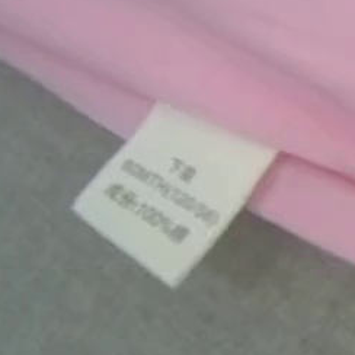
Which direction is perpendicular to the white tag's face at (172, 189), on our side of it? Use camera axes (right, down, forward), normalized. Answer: [-0.50, -0.40, -0.77]
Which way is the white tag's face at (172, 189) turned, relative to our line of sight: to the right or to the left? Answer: Left.
